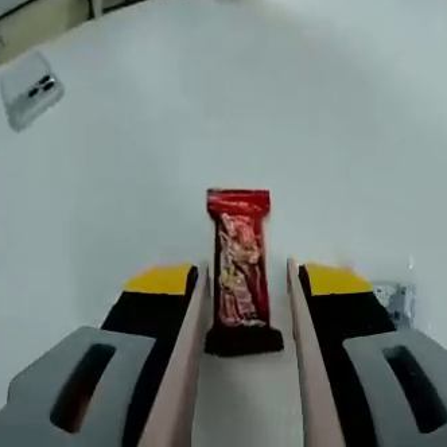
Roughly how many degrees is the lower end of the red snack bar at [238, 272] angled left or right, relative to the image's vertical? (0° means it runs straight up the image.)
Right by 3 degrees
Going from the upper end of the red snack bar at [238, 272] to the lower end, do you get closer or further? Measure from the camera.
Closer
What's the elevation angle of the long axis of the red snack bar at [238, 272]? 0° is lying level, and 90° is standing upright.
2 degrees
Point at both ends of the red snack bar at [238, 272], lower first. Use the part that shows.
[243, 354] and [234, 189]
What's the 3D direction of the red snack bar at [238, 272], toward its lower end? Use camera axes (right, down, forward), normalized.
x=0.01, y=0.91, z=-0.42
